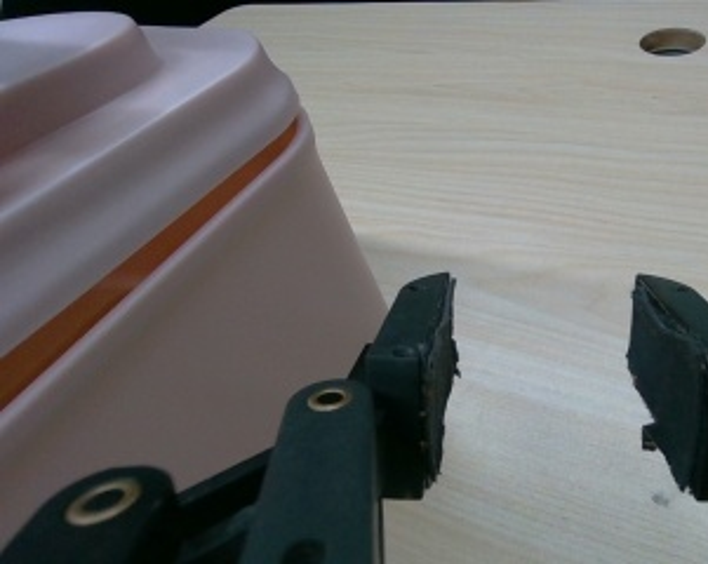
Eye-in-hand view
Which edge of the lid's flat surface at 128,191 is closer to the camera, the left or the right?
Left

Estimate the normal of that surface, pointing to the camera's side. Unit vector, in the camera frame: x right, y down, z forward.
x=0.57, y=-0.06, z=-0.82

